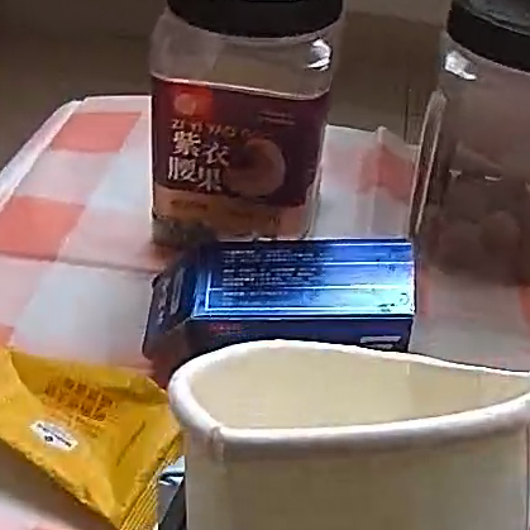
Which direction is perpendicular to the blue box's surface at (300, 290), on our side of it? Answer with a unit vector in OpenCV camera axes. x=-0.04, y=-0.72, z=-0.69
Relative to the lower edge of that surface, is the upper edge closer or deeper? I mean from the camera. deeper
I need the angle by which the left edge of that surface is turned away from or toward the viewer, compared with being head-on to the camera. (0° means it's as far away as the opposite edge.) 0°
